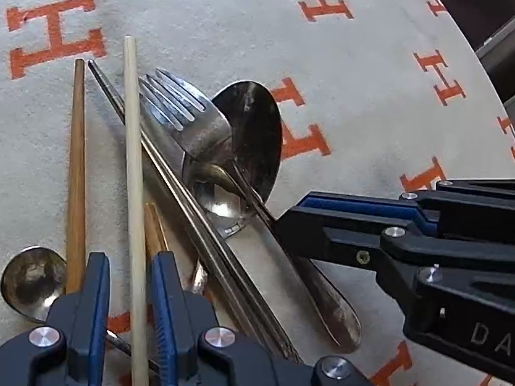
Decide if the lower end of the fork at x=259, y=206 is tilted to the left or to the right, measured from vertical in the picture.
right
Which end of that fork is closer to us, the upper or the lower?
the upper end
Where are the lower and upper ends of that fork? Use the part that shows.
x=358, y=346 and x=149, y=71
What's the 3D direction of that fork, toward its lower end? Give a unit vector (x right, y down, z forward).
x=0.61, y=0.77, z=0.17
